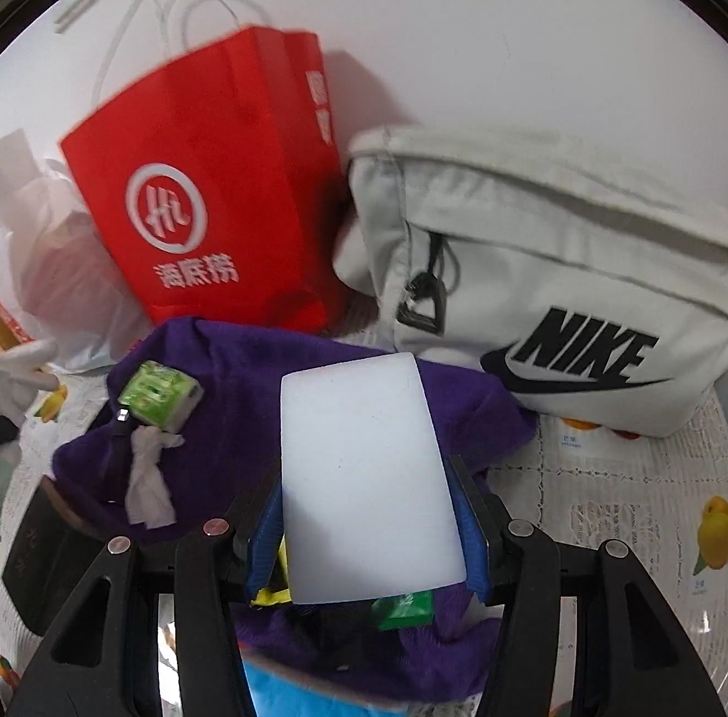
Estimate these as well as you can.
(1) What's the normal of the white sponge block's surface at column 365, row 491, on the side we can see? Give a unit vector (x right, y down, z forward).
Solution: [-0.10, -0.61, -0.78]
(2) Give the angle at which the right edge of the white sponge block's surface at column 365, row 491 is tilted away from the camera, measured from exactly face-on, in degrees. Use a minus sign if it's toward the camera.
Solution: -6
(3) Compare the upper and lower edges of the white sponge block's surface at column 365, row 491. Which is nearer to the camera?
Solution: lower
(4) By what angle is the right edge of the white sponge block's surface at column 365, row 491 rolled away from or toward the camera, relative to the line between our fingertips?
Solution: toward by 6°
